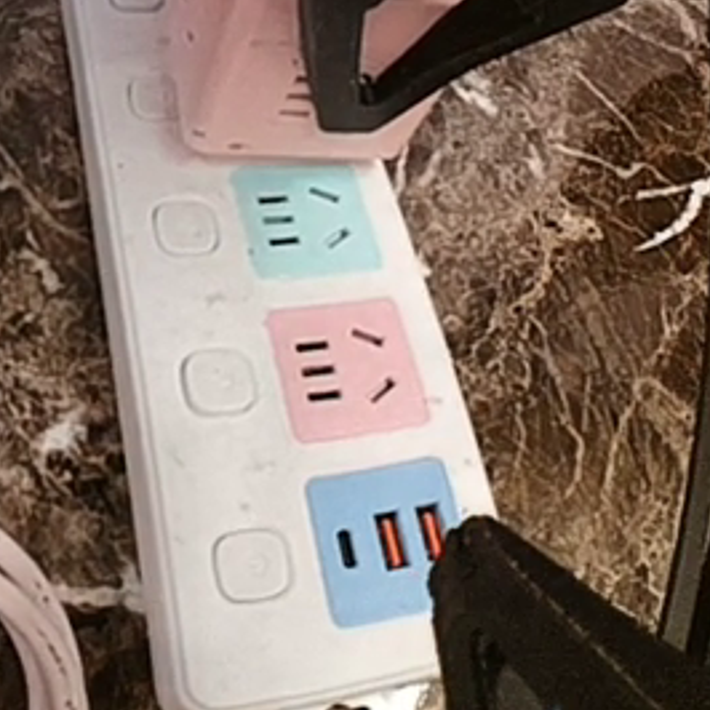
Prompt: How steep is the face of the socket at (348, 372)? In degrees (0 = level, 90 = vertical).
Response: 0 degrees

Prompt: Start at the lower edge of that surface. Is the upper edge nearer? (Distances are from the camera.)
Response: no

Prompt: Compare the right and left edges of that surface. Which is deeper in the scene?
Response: right

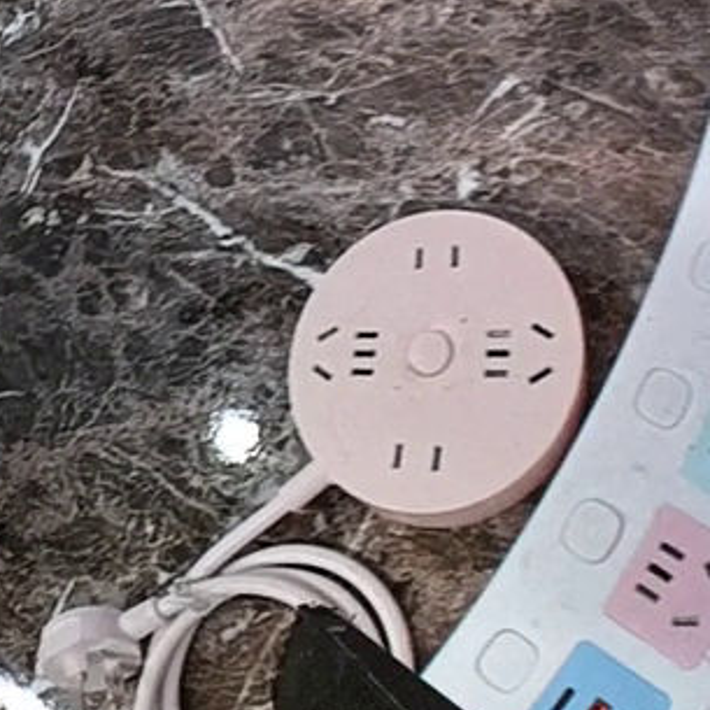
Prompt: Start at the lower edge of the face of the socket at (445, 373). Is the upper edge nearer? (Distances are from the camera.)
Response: no

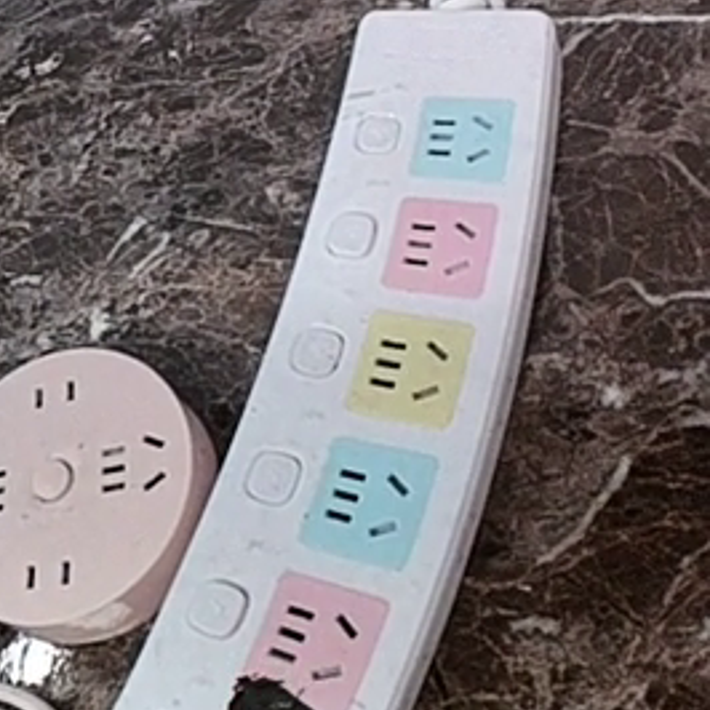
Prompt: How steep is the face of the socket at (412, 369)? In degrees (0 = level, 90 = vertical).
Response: 1 degree

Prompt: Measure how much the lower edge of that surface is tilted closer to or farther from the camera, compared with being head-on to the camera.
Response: 26 degrees closer

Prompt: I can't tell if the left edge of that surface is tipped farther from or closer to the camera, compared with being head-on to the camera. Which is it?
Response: farther

